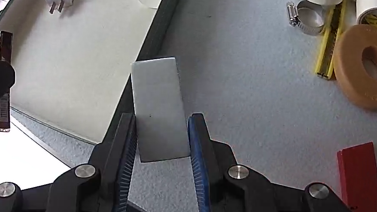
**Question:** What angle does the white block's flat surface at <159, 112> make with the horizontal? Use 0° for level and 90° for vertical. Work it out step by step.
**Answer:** Normal (right, down, forward): x=0.08, y=-0.14, z=-0.99
Up: x=-0.11, y=-0.31, z=-0.95
Result: 15°.

